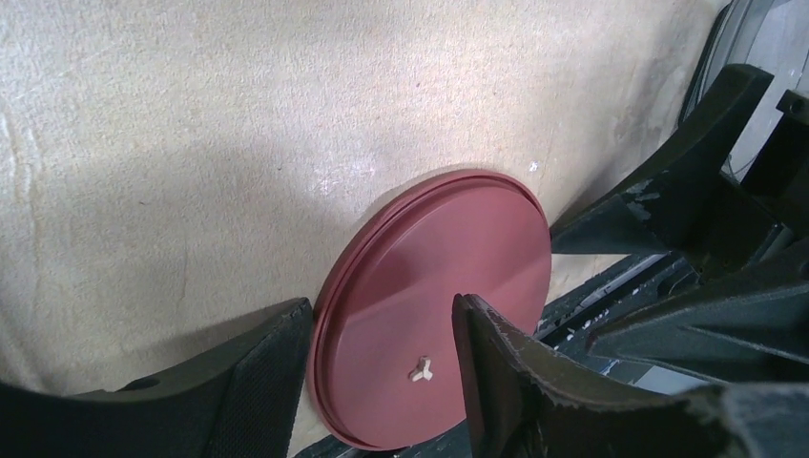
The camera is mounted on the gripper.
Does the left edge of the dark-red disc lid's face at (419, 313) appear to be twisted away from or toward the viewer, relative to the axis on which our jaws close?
toward

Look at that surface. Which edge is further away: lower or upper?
lower

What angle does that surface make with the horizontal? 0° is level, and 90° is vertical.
2 degrees

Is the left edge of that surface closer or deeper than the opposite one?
closer

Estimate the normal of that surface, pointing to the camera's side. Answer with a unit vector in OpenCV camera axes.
[0.57, 0.33, -0.76]

